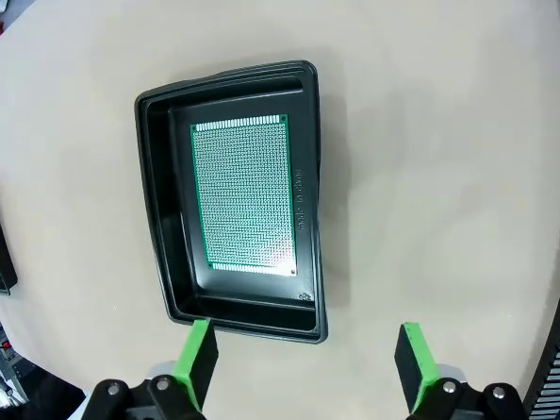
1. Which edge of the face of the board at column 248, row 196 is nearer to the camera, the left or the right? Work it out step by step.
Normal (right, down, forward): (-0.33, 0.24, -0.91)
Result: the right edge
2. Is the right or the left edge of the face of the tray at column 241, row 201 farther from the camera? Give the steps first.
Normal (right, down, forward): (-0.33, 0.24, -0.91)
Result: the left edge
